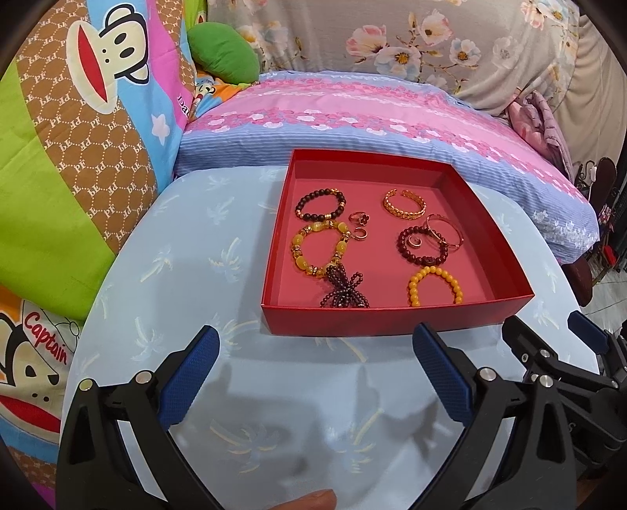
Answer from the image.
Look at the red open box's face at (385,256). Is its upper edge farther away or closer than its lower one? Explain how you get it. Normal (right, down, forward): x=0.01, y=-0.66, z=-0.75
Result: Farther away.
